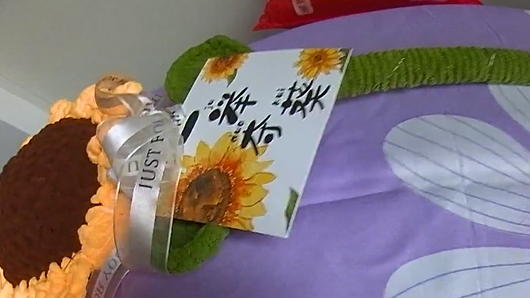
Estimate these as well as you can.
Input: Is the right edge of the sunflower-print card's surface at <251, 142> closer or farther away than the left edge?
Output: closer
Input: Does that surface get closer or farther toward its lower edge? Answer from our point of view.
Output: closer
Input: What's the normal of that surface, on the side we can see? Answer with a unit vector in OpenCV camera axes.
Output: x=-0.38, y=-0.51, z=-0.78
